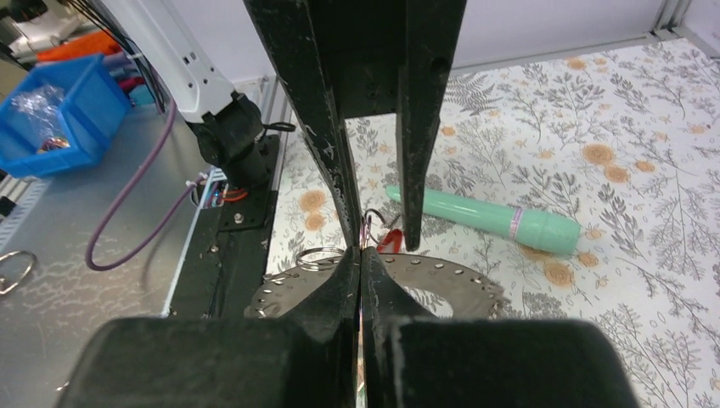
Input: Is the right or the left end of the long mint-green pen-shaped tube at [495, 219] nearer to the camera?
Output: the right end
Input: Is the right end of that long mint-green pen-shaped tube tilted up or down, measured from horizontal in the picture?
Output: down
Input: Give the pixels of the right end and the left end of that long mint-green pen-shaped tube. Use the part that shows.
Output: [578, 240] and [422, 200]
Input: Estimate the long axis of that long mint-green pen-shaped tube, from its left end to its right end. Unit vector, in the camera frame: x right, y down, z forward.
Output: [0.81, 0.24, -0.53]
